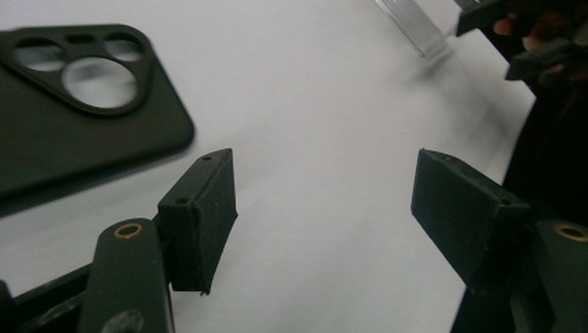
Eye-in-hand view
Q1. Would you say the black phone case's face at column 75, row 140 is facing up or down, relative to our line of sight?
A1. up

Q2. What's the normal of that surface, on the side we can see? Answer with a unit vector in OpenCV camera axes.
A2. (0.51, -0.36, -0.78)

